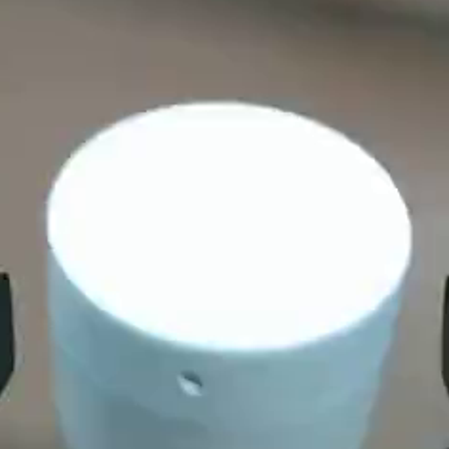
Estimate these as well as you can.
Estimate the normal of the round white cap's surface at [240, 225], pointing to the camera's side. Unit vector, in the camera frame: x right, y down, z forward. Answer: x=0.06, y=-0.74, z=-0.67
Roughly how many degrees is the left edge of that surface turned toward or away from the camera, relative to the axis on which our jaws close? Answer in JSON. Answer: {"direction": "toward", "degrees": 6}
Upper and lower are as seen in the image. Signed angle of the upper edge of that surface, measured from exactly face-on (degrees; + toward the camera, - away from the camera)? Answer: -48
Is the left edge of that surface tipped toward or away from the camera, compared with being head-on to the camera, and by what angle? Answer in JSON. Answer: {"direction": "toward", "degrees": 6}
